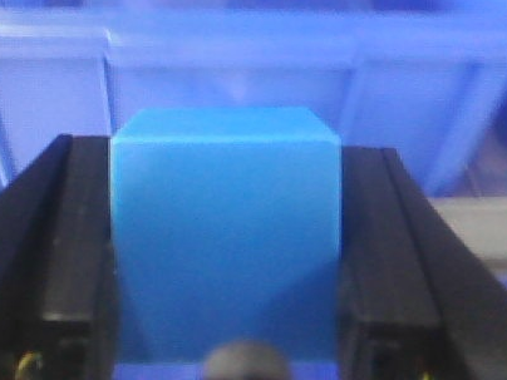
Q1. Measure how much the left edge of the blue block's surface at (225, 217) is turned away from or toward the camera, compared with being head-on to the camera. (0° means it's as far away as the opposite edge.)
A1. Toward the camera by 5 deg

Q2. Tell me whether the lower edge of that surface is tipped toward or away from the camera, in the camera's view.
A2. Away from the camera

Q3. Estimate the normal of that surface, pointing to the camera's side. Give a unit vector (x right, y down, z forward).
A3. x=0.12, y=0.36, z=-0.93

